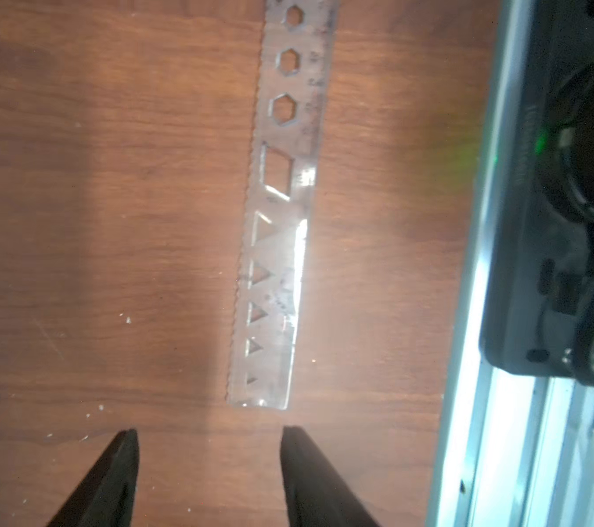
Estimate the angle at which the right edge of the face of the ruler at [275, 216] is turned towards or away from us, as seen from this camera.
away by 12 degrees
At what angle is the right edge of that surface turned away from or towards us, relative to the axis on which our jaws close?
0 degrees
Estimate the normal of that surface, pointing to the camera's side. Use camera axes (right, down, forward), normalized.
x=0.27, y=0.11, z=-0.96
